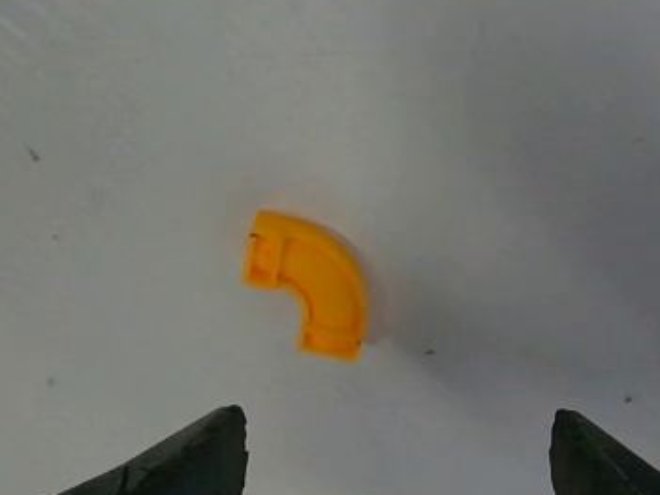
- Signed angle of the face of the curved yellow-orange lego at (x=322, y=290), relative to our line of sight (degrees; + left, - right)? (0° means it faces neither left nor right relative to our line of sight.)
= 4
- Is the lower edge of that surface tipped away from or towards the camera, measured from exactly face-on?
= away
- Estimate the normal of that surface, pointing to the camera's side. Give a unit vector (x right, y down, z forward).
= [-0.05, 0.40, -0.92]
